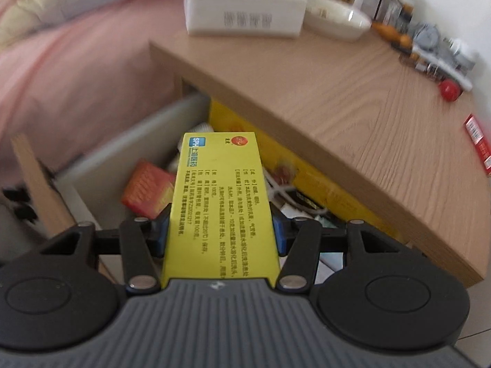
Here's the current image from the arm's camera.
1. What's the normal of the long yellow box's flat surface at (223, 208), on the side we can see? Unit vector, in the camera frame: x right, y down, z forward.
(0.05, -0.70, -0.71)
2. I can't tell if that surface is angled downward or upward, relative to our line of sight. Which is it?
up
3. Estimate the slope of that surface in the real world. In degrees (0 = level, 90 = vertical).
13 degrees
